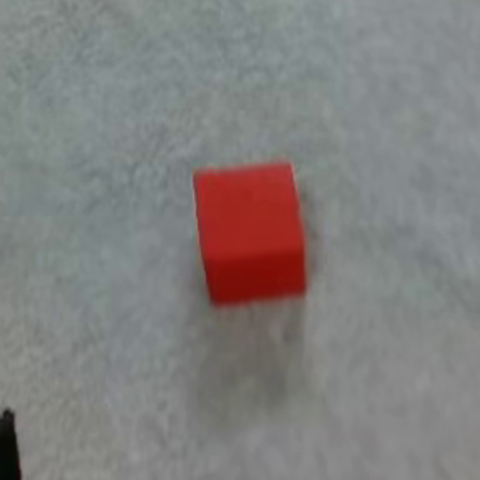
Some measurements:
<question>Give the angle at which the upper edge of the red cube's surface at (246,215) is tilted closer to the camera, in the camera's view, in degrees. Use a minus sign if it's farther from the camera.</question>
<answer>-29</answer>
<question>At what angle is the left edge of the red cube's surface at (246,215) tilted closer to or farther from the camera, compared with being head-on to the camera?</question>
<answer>4° farther</answer>
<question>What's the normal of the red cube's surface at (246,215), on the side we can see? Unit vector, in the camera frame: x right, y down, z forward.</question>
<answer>[-0.07, -0.46, -0.89]</answer>
